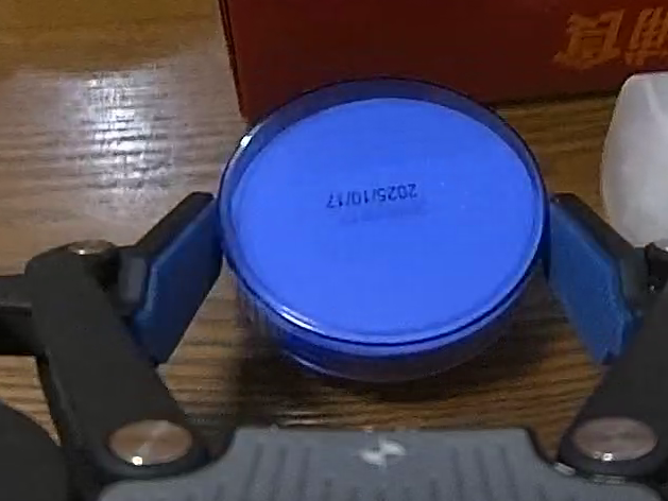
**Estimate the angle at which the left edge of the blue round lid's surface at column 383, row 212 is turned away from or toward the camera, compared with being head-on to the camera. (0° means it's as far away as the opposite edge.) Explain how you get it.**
Normal (right, down, forward): [-0.08, -0.55, -0.83]
Result: 3° away

